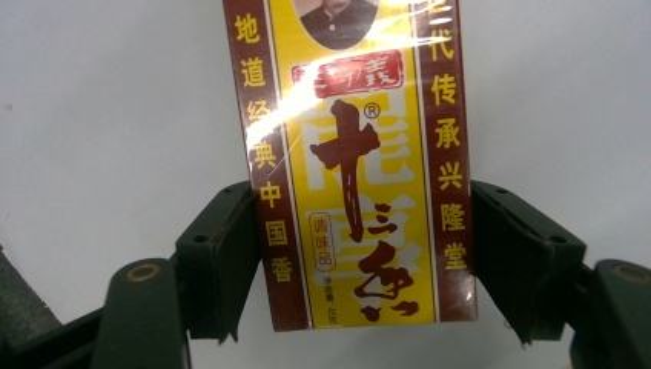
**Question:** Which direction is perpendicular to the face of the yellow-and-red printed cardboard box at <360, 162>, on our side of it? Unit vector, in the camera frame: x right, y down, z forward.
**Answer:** x=-0.09, y=0.19, z=-0.98

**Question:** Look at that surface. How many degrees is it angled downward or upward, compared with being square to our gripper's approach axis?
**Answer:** Up by 7 deg.

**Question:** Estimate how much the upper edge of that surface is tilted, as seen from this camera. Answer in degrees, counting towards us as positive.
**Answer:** 7

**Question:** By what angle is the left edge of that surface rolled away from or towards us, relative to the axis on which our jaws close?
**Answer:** Away by 5 deg.

